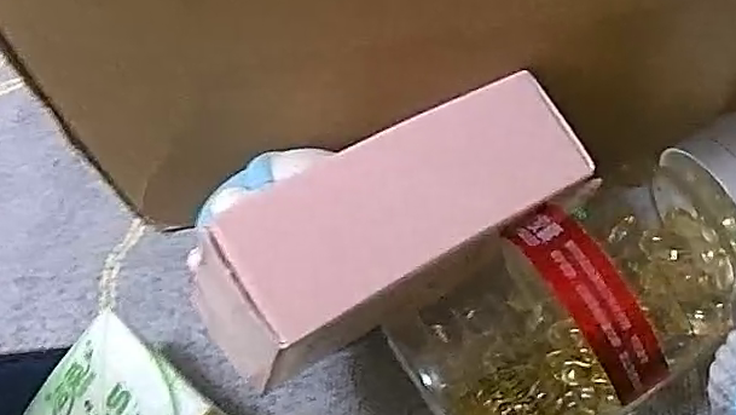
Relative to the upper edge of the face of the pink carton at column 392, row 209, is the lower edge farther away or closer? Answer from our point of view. closer
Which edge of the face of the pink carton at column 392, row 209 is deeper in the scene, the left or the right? the right edge
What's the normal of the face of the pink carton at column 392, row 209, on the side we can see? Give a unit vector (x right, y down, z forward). x=0.21, y=-0.46, z=-0.86
